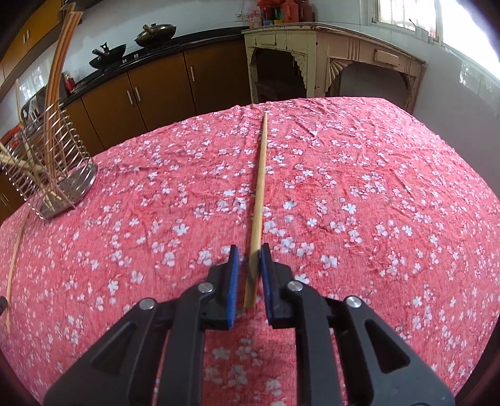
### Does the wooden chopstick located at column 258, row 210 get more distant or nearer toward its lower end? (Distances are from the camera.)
Nearer.

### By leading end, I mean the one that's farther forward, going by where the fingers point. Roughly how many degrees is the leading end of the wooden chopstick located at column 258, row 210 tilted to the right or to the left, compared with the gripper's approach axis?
Right by 7 degrees.

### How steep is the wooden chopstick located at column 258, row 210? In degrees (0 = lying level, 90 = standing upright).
0 degrees.

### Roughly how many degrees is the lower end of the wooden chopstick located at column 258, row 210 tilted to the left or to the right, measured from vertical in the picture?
Left by 5 degrees.

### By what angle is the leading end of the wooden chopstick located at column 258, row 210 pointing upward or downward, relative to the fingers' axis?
Up by 35 degrees.

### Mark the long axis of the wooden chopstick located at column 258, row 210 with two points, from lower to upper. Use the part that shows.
column 249, row 308 and column 266, row 111

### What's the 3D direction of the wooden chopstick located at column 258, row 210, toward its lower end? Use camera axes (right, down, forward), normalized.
(-0.10, 0.76, -0.64)

